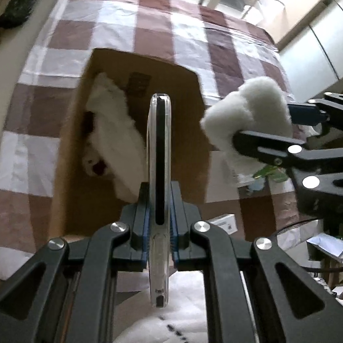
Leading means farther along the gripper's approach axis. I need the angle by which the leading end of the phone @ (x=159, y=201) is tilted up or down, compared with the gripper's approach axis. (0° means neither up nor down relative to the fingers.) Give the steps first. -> Ends: upper (x=159, y=93); lower (x=160, y=307)
Axis, lower to upper (right, down, forward): x=0.00, y=-0.99, z=-0.12
Fingers: x=-0.06, y=-0.43, z=0.90
Result: up by 72 deg
